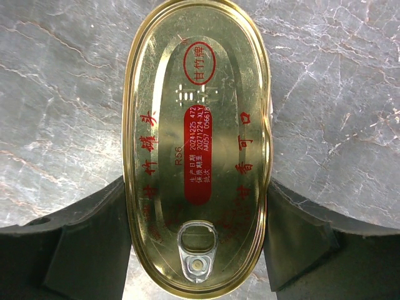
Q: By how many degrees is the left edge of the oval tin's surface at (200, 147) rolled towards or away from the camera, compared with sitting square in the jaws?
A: 0 degrees.
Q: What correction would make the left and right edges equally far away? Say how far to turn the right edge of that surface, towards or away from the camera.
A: 0 degrees.
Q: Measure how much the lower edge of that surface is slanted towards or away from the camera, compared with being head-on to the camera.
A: 4 degrees away from the camera.
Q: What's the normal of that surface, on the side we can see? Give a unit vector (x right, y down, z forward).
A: x=0.01, y=0.07, z=-1.00
